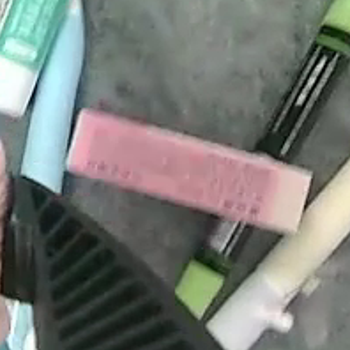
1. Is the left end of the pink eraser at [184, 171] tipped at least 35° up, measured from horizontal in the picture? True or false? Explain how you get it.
Ends: left [72, 136]; right [304, 208]
Result: False
